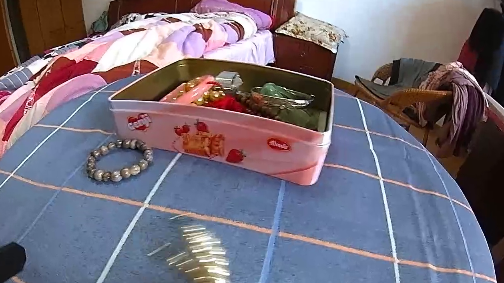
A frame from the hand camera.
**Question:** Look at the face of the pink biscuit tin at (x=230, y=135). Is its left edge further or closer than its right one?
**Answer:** Further

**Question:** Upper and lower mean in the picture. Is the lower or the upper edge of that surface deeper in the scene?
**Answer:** The lower edge

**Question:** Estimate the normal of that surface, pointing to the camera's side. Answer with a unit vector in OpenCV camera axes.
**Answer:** x=-0.29, y=0.44, z=-0.85

